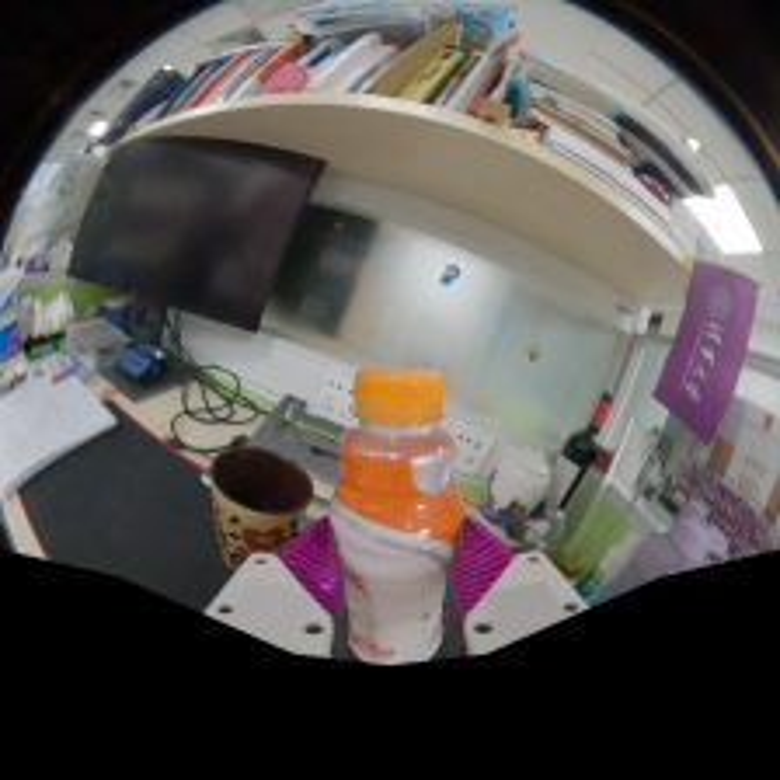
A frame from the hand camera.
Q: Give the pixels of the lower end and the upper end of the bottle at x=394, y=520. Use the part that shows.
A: x=394, y=663 and x=395, y=370
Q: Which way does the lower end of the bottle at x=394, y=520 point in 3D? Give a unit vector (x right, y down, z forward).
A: x=0.00, y=1.00, z=0.04
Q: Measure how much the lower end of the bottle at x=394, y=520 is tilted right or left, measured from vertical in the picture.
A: 0°
